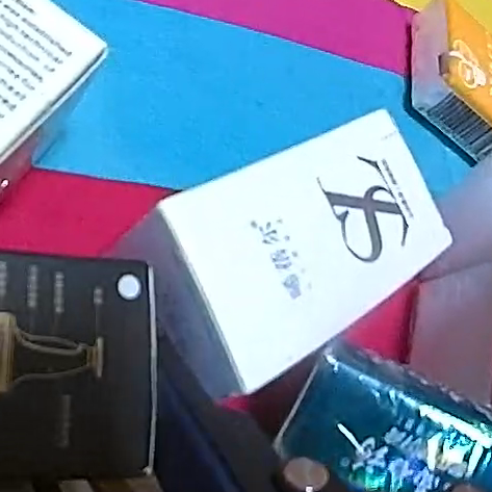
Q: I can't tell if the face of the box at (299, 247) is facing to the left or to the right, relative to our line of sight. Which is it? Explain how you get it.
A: Normal (right, down, forward): x=0.54, y=-0.32, z=-0.78
Result: To the right
